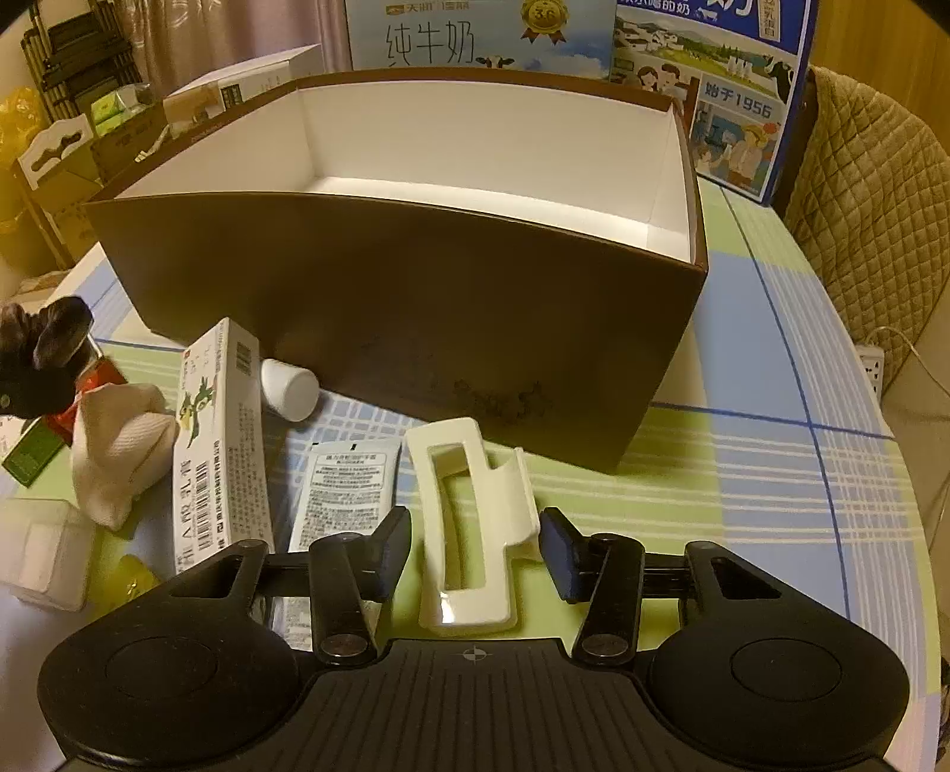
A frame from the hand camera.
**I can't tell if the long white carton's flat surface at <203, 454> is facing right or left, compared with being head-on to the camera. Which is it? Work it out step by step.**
Normal (right, down, forward): (-0.31, -0.43, -0.85)
Result: Left

